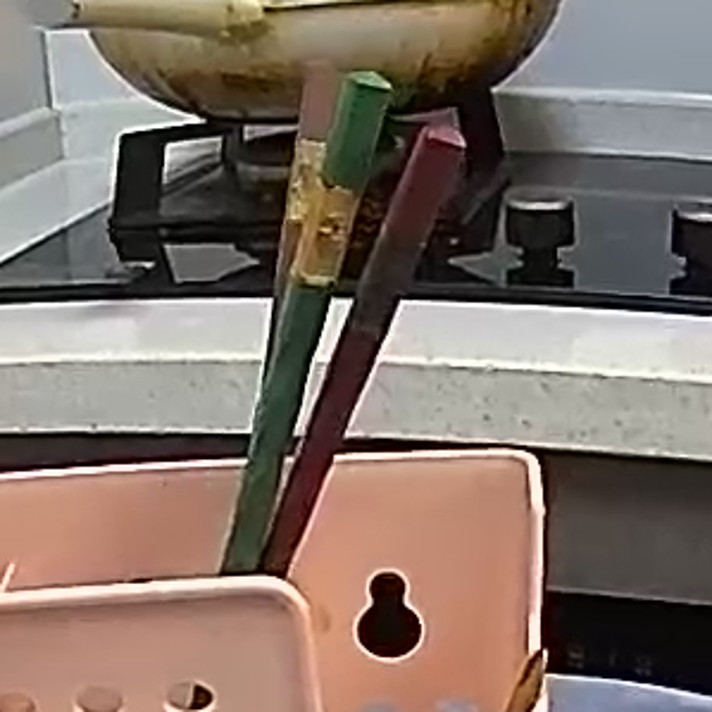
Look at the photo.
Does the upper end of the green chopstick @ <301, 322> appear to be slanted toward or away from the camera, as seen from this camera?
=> toward
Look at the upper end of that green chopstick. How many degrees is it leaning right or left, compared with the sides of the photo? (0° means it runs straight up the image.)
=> 15 degrees right
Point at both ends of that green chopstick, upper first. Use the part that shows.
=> <369, 71> and <236, 576>
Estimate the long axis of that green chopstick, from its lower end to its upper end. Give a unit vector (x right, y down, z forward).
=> x=0.25, y=-0.90, z=-0.36
